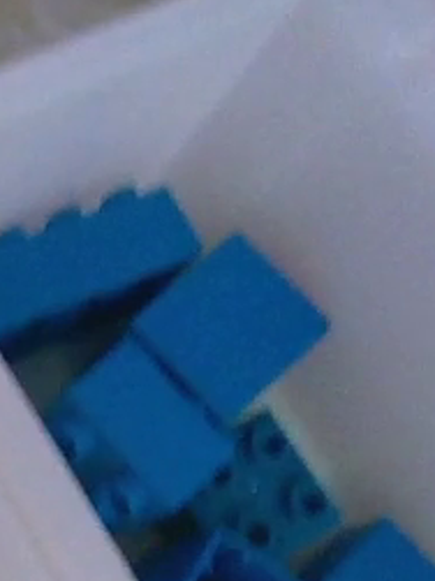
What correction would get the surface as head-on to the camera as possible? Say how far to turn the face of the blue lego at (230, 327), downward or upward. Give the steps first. Normal (right, down, forward): x=0.46, y=-0.41, z=-0.79
Result: Turn it downward by 25°
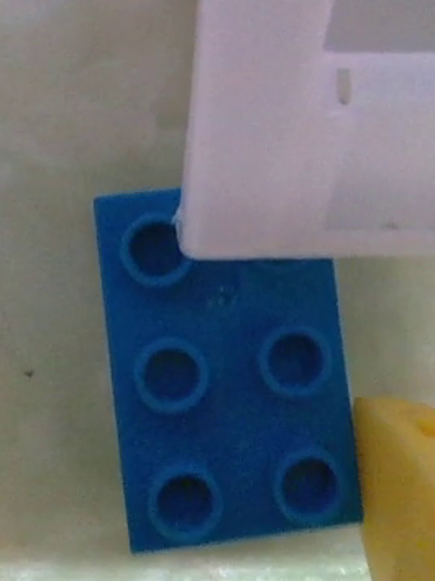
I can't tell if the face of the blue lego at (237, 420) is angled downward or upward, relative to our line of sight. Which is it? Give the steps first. Normal (right, down, forward): x=0.13, y=0.10, z=-0.99
Result: Downward
